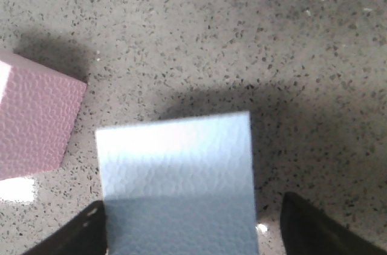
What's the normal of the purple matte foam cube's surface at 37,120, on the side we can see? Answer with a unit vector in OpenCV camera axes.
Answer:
[0.91, 0.36, -0.20]
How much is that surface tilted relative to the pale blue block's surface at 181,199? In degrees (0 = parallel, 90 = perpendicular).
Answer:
84°.
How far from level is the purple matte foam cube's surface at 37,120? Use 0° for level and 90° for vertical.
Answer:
89°.
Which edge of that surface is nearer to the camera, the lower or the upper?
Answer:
The upper edge.
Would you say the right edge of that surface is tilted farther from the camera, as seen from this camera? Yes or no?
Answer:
Yes.
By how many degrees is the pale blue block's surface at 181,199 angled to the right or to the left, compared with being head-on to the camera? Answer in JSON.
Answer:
{"direction": "left", "degrees": 9}
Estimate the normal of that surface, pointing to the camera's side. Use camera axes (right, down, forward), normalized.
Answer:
[-0.11, 0.02, -0.99]
